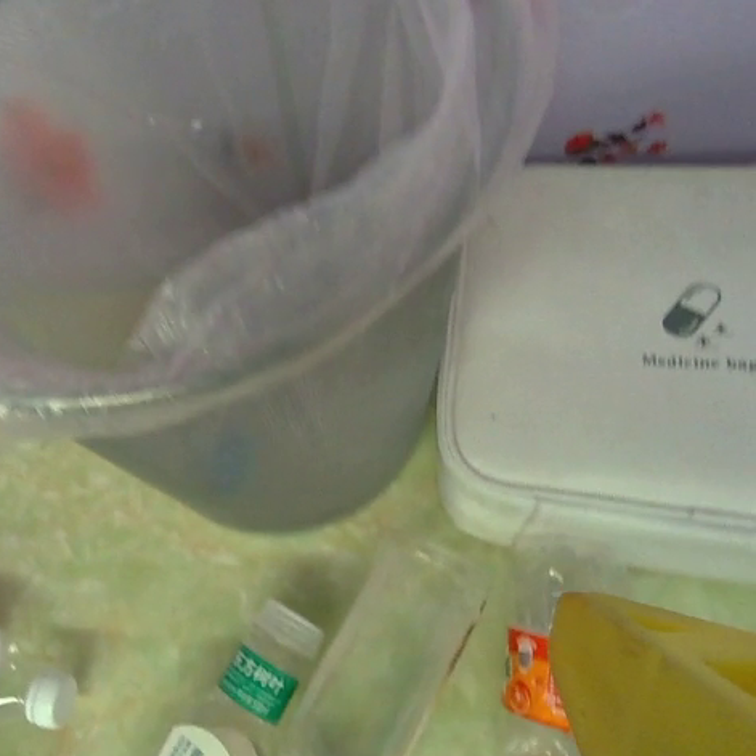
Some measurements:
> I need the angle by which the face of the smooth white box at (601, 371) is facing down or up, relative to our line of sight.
up by 27°
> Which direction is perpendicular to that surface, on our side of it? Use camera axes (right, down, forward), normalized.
x=-0.03, y=-0.43, z=-0.90
